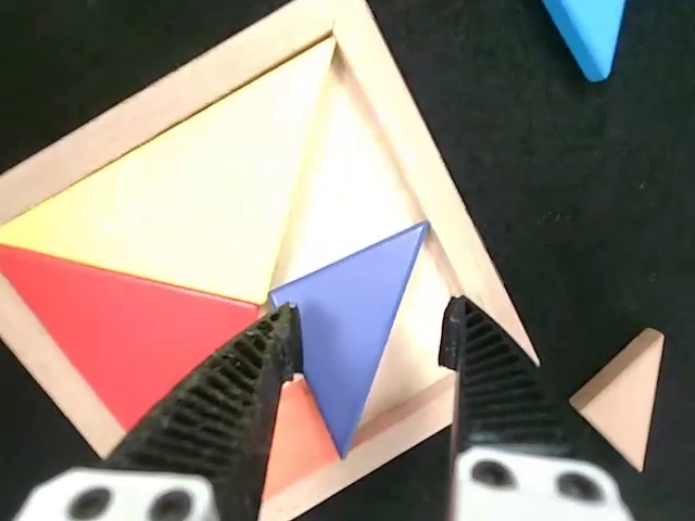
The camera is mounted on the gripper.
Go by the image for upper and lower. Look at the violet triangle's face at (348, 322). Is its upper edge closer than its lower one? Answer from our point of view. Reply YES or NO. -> YES
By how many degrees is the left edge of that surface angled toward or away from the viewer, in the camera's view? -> 8° toward
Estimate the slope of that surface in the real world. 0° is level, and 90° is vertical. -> 4°
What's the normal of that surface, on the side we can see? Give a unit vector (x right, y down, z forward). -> [0.13, 0.17, -0.98]
